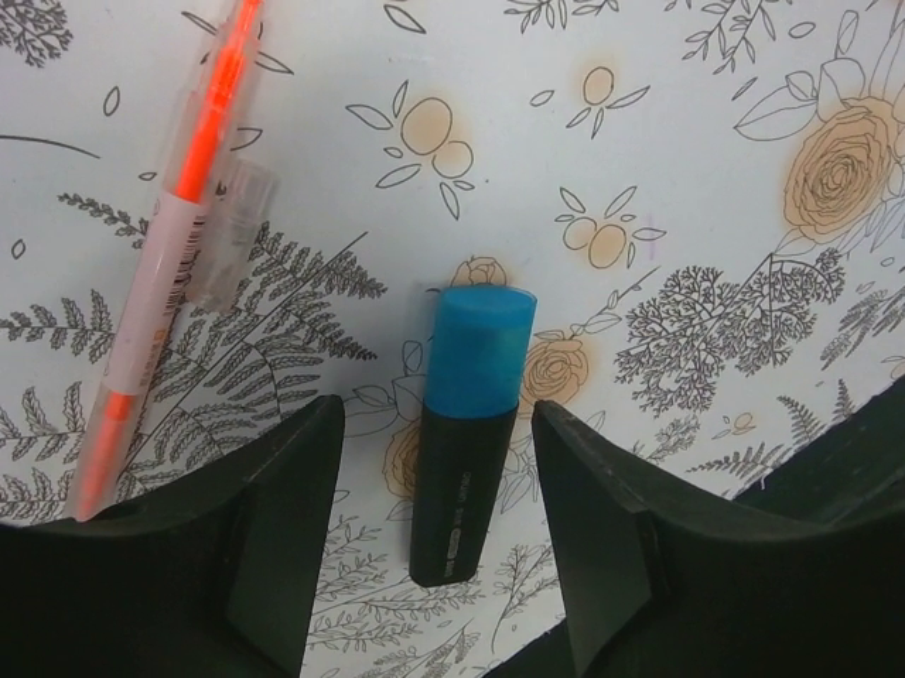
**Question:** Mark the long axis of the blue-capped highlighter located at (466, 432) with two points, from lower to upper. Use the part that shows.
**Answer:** (440, 590) and (491, 285)

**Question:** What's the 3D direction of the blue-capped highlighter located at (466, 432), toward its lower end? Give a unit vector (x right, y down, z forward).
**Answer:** (-0.12, 0.88, 0.46)

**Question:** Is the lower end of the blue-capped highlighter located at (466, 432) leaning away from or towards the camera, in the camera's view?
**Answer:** Away from the camera.

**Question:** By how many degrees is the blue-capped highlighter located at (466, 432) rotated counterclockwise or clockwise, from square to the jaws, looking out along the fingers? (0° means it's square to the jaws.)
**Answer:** Clockwise by 7°.

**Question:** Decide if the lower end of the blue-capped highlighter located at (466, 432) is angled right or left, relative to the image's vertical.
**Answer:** Left.

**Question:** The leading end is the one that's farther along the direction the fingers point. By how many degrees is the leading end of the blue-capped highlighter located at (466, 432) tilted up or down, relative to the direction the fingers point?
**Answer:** Up by 68°.

